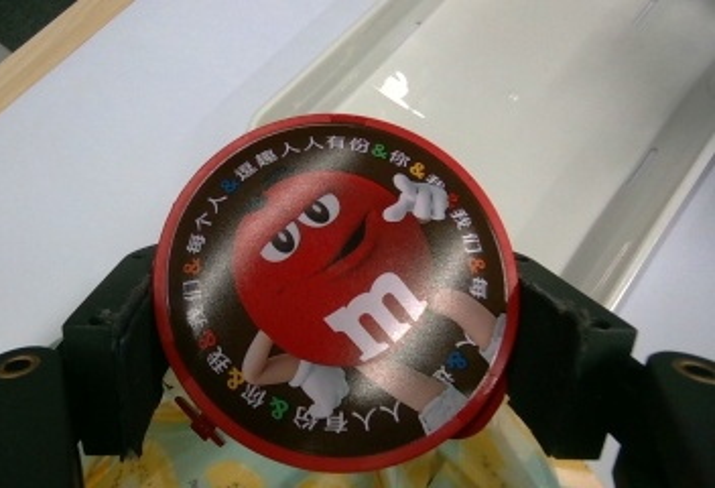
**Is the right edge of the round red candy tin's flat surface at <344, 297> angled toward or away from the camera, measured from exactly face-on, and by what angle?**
Away from the camera by 8 deg.

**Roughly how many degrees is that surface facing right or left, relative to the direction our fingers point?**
0 deg.

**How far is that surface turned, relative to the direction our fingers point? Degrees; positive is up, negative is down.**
30

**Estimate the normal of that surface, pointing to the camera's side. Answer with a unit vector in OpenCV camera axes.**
(0.16, -0.21, -0.96)

